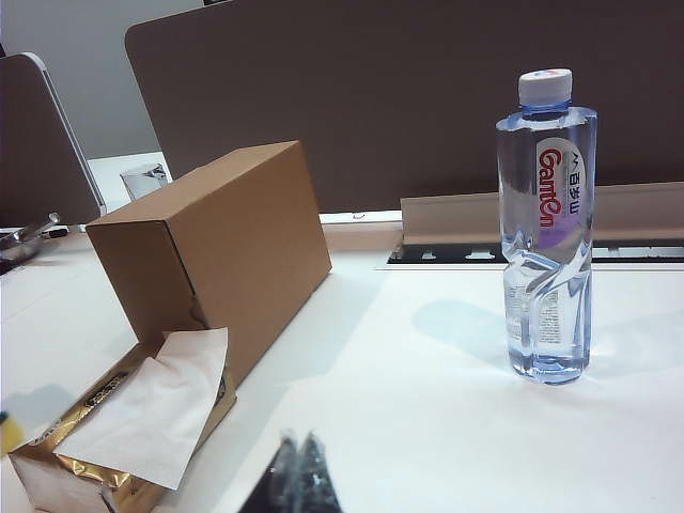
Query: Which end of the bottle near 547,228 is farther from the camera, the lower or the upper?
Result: lower
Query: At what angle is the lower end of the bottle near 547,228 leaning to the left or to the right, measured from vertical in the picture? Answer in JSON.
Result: {"direction": "right", "degrees": 1}
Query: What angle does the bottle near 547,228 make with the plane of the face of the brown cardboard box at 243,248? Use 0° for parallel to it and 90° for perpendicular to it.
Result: 1°
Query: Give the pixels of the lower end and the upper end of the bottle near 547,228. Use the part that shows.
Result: 549,383 and 545,69
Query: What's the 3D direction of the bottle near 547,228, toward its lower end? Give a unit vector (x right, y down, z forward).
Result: (0.20, 0.87, 0.45)
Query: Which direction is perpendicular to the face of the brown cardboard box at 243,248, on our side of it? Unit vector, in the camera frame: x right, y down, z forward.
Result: (0.90, 0.00, -0.43)
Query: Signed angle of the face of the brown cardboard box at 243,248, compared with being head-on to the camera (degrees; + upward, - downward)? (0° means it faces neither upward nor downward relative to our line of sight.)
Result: 1
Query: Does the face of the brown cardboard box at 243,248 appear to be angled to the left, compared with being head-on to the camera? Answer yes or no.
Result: no
